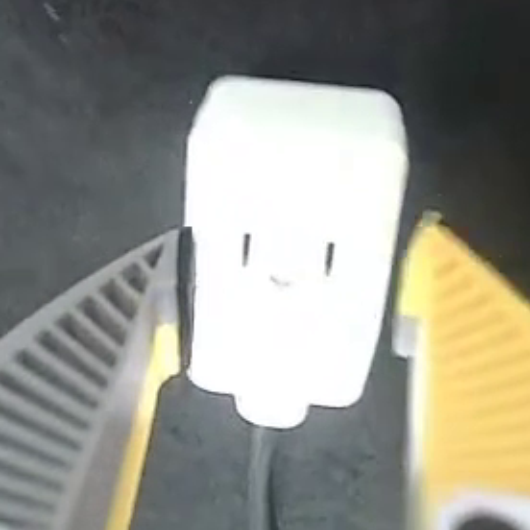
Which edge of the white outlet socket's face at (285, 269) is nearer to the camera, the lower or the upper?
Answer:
Upper
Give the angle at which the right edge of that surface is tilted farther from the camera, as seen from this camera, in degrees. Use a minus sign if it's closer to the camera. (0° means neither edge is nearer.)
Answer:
-3
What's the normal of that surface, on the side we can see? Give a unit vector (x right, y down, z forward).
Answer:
[-0.07, 0.49, -0.87]
